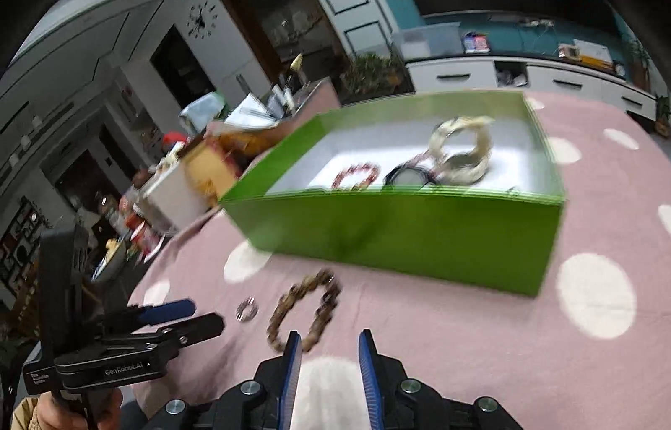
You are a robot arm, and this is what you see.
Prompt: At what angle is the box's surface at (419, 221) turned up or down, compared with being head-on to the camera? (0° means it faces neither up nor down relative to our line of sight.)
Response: down by 44°

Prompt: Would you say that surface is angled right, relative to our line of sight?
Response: no

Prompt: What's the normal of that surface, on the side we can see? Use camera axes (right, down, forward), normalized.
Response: [-0.46, 0.66, -0.59]

